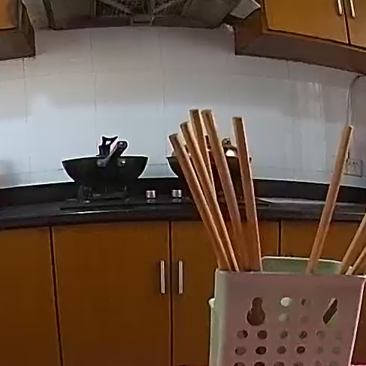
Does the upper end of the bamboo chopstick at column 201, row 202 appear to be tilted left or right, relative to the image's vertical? left
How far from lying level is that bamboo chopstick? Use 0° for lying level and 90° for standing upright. 58°
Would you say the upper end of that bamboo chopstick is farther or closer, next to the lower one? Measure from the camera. closer
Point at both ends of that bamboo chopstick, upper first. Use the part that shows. column 172, row 134 and column 228, row 271
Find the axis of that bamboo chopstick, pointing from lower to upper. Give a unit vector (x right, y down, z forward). (-0.35, -0.85, -0.40)
